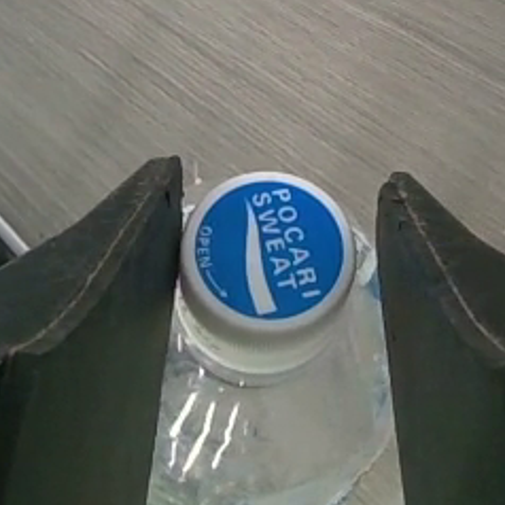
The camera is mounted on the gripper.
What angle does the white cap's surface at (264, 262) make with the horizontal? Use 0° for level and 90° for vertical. 45 degrees.
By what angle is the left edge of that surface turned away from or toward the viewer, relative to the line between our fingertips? 4 degrees toward the viewer.
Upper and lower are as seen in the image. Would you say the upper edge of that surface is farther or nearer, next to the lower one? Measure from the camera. Farther.
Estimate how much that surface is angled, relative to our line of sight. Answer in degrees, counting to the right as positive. 3
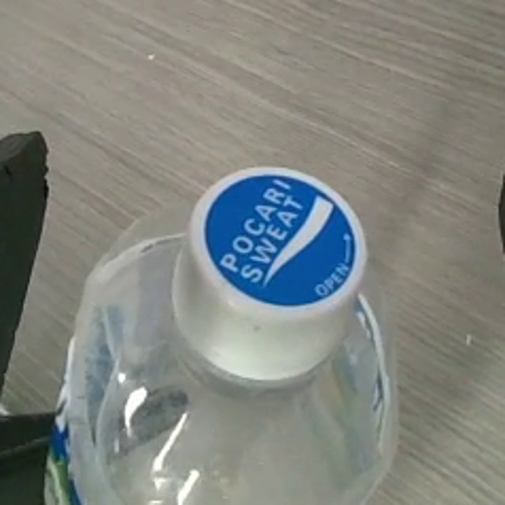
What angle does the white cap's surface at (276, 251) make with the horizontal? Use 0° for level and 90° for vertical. 56 degrees.
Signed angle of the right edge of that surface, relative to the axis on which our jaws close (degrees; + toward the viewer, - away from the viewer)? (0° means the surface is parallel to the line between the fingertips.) -9
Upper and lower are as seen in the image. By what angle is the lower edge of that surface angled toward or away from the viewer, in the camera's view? 32 degrees toward the viewer.
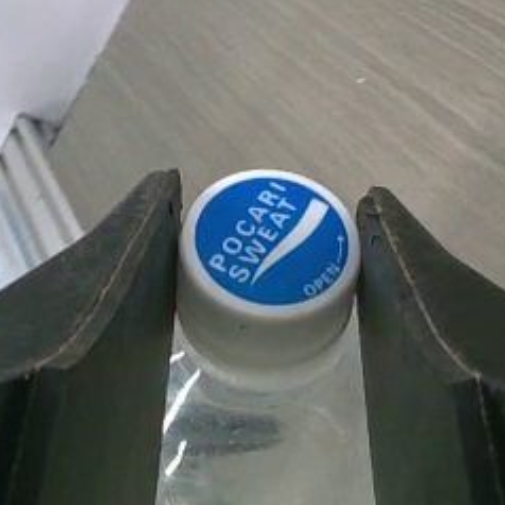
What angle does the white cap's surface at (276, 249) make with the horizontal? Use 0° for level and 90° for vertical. 53 degrees.
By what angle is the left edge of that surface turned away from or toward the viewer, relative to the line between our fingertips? 2 degrees toward the viewer.
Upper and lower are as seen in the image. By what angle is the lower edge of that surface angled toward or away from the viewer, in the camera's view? 35 degrees toward the viewer.
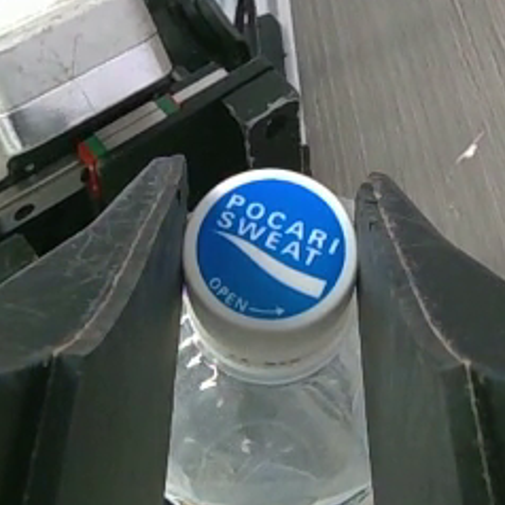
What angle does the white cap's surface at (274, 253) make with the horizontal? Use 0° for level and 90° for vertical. 36 degrees.
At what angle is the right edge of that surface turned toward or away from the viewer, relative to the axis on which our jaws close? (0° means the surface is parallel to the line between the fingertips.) 3 degrees away from the viewer.
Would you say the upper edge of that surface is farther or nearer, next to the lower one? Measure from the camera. Farther.
